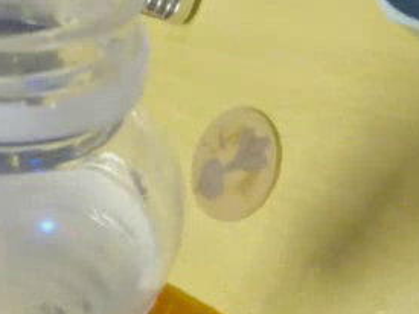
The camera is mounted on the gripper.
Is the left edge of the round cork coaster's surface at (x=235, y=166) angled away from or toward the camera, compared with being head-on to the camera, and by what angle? Away by 45°.
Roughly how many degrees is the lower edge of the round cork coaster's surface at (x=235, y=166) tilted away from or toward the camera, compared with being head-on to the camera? Toward by 11°.
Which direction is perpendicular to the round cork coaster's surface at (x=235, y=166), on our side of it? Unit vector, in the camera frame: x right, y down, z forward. [-0.74, -0.15, -0.66]
